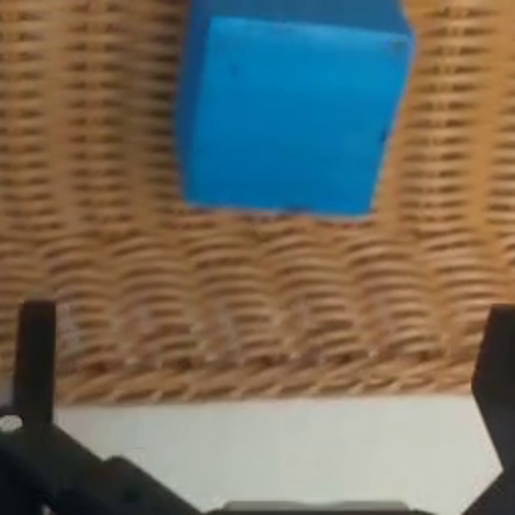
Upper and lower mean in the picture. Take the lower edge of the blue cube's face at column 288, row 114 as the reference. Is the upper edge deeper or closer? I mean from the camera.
closer
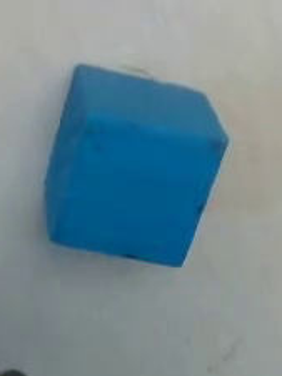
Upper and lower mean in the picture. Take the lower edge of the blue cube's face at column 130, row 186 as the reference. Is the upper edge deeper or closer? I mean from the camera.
closer
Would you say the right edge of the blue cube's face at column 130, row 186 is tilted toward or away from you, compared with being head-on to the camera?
away from me
